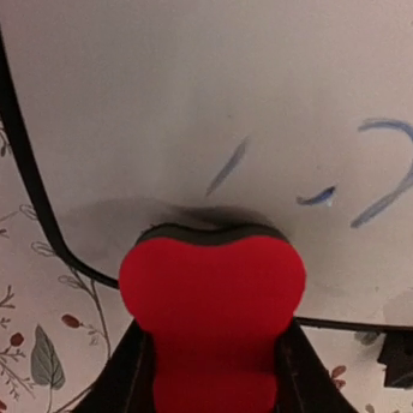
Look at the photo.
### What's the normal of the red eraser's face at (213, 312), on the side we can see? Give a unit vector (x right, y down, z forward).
x=0.01, y=0.16, z=-0.99

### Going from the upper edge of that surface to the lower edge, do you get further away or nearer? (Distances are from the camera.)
further away

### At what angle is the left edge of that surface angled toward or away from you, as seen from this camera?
1° toward

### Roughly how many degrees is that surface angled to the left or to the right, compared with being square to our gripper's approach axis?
2° right

